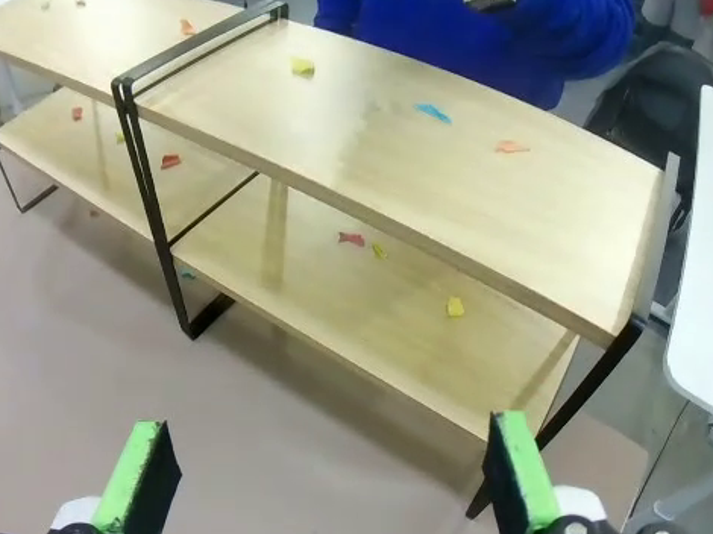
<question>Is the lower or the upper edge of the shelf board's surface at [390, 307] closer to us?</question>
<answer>the lower edge</answer>
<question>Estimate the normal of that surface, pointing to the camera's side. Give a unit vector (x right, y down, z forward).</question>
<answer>(0.07, -0.67, -0.74)</answer>
